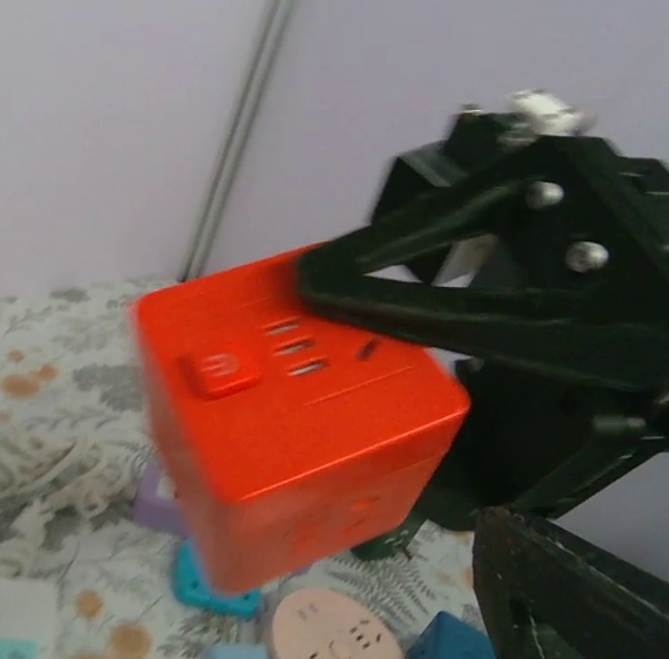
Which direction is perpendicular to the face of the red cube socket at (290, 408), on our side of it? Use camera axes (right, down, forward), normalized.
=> (0.16, -0.59, -0.79)
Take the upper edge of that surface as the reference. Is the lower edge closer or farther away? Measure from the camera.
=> Closer
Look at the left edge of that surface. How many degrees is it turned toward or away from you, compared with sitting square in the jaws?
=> 1 deg away
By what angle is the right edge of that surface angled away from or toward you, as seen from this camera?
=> 7 deg away
